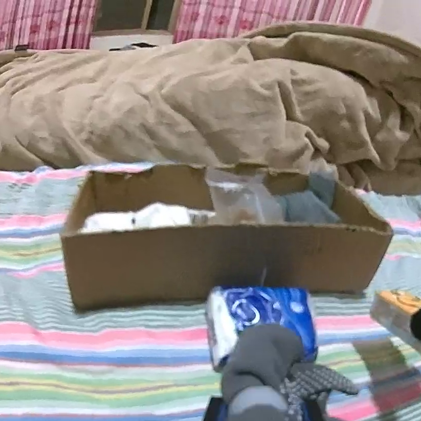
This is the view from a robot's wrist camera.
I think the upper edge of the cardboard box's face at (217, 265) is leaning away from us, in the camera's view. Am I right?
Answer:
no
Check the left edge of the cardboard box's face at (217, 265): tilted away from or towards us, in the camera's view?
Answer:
towards us
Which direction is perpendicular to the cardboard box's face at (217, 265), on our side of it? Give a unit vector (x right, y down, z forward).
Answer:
x=0.16, y=0.49, z=-0.86
